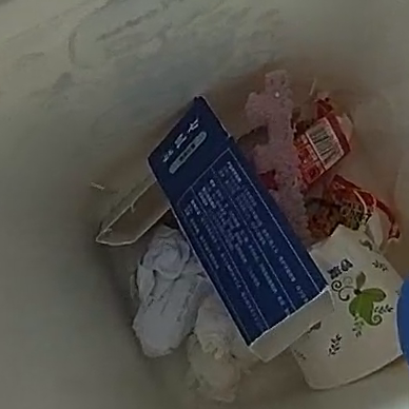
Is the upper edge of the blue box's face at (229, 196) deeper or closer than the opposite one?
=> Deeper.
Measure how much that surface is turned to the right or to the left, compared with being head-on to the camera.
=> 39° left.
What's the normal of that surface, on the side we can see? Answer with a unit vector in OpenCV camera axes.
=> x=-0.65, y=-0.19, z=-0.74
